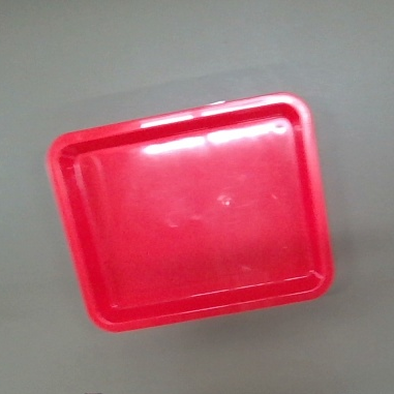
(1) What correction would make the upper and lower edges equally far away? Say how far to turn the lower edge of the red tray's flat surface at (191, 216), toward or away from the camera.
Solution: turn it 6° toward the camera
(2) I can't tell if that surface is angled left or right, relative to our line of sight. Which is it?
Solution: left
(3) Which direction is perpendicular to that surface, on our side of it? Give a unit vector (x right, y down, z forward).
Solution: (-0.13, 0.06, -0.99)
